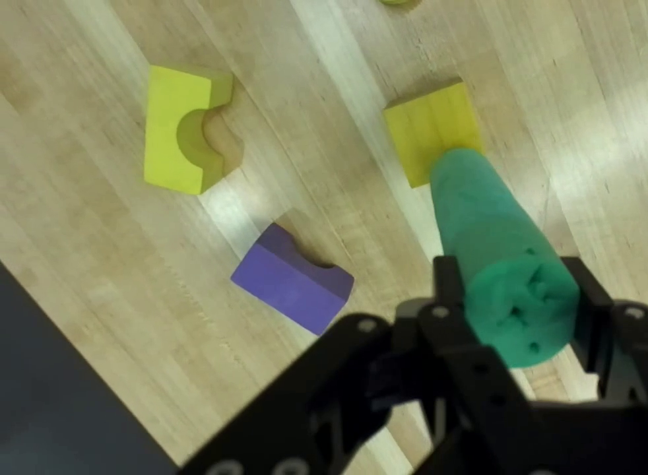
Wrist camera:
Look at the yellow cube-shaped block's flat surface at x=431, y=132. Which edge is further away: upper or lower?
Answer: the lower edge
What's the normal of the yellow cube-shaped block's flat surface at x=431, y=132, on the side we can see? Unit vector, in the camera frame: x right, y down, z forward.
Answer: [-0.20, 0.40, -0.89]
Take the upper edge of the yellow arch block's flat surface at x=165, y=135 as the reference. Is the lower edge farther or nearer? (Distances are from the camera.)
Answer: farther
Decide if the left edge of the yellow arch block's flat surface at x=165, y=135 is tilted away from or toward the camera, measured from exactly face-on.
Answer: away from the camera
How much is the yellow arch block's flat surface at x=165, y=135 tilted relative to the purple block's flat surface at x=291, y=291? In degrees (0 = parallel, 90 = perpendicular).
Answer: 3 degrees
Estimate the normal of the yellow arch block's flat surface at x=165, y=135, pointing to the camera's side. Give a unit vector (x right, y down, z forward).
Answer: [-0.20, 0.38, -0.91]
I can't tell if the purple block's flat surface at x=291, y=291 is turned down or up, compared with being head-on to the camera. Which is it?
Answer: down
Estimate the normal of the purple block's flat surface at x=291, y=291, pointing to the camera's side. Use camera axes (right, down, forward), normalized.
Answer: [-0.17, 0.34, -0.92]
